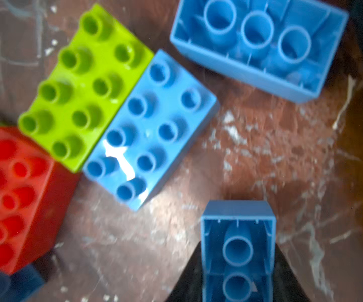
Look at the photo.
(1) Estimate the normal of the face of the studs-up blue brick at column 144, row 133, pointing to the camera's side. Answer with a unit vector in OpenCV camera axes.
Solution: [-0.31, 0.11, -0.94]
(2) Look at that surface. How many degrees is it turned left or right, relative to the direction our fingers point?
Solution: 0°.
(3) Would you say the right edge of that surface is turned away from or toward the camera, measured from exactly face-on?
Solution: Toward the camera.
